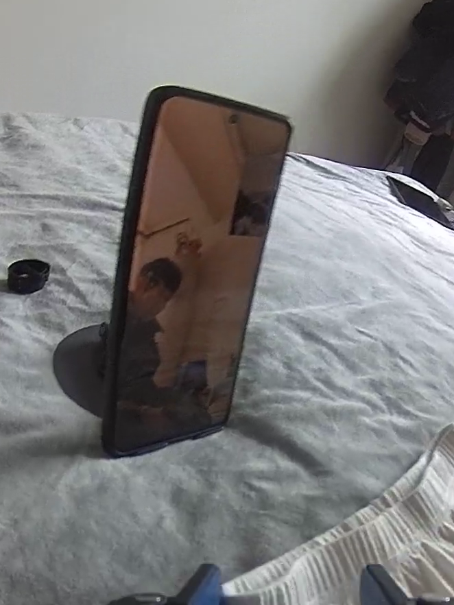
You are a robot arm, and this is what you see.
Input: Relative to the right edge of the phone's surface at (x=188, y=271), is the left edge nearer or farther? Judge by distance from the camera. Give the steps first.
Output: Normal (right, down, forward): [0.63, 0.31, -0.71]
Result: Nearer
